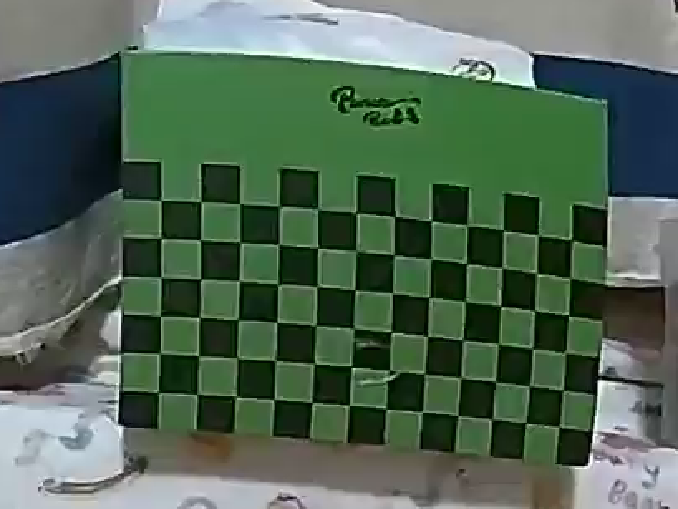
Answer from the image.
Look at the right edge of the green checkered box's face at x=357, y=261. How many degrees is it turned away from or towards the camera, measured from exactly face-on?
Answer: 10 deg away.
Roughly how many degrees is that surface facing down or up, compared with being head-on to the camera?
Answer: 0 deg.
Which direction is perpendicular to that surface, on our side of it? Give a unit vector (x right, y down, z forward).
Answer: x=0.16, y=-0.01, z=-0.99
